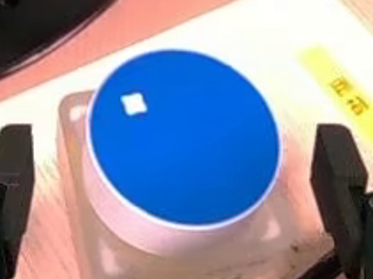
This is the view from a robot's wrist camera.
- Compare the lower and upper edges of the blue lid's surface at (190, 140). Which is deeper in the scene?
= upper
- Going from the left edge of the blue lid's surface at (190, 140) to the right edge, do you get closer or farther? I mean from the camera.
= farther
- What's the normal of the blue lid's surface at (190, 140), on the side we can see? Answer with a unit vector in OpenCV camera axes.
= [0.16, -0.47, -0.87]
